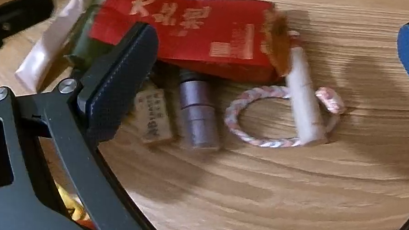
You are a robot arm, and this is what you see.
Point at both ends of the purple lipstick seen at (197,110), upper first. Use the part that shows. (190,68) and (205,151)
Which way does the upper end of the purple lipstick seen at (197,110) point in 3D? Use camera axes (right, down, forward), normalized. [-0.14, -0.98, 0.13]
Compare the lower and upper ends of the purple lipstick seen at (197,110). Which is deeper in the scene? Upper.
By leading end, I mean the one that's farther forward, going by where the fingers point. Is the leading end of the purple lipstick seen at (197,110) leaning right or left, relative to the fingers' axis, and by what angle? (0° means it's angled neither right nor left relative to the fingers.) Left by 17 degrees.
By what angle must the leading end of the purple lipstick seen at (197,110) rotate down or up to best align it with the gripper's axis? Turn it down by 35 degrees.
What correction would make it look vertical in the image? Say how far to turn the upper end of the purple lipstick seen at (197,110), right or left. Turn it right by 10 degrees.
